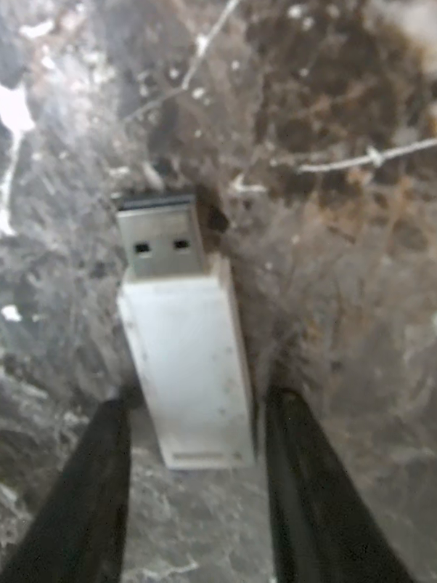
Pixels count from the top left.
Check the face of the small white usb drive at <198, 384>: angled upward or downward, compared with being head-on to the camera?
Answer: down
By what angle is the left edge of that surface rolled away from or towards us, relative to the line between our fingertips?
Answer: away by 4 deg
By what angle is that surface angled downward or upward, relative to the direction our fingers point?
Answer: down by 1 deg
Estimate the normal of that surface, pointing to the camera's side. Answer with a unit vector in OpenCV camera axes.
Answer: [-0.05, 0.68, -0.73]
